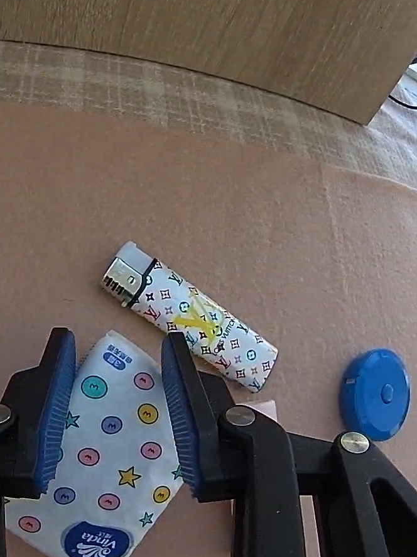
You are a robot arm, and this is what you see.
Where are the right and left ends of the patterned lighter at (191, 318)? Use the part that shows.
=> (270, 376) and (113, 258)
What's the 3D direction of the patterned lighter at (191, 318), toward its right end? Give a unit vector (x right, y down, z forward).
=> [0.78, 0.60, 0.17]
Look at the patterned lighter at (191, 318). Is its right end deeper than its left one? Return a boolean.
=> true
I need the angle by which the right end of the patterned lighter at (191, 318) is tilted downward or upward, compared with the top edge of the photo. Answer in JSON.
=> {"direction": "down", "degrees": 37}
